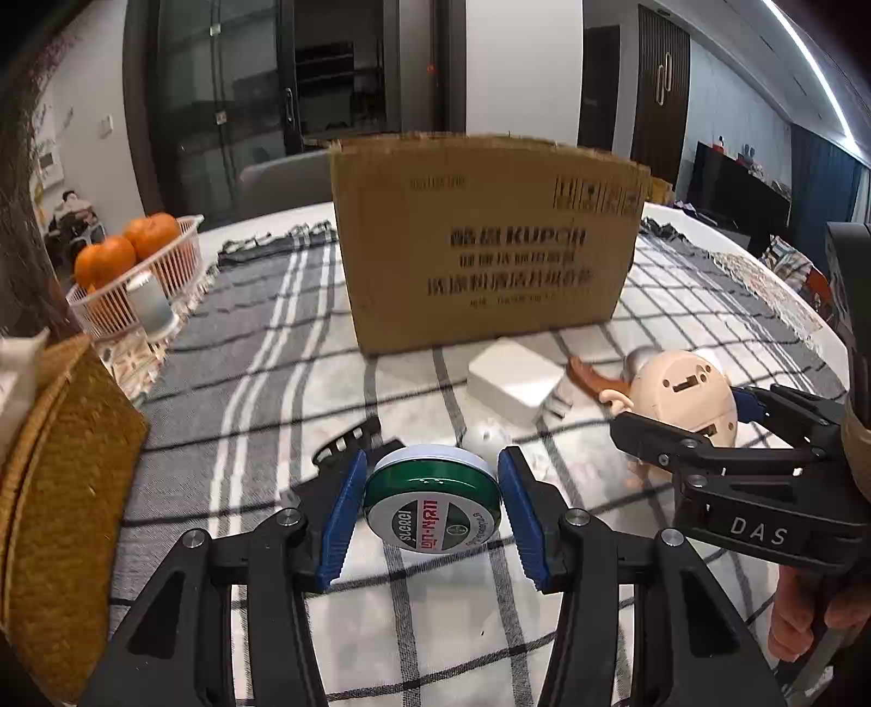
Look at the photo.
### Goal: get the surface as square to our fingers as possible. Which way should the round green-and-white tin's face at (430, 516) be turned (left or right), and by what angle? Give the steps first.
Normal (right, down, forward): [-0.02, 0.44, -0.90]
Fingers: [-0.02, -0.22, 0.98]
Result: turn it right by 2°

